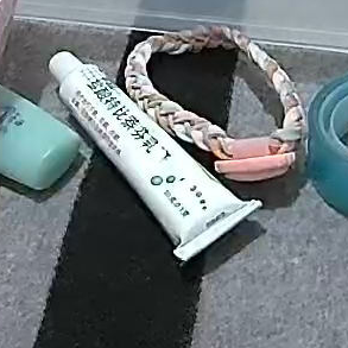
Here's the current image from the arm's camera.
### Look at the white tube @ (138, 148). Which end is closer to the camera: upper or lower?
Lower

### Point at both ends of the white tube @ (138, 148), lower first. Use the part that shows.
(223, 241) and (55, 54)

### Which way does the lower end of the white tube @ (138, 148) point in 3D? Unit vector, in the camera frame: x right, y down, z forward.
[0.58, 0.63, -0.52]

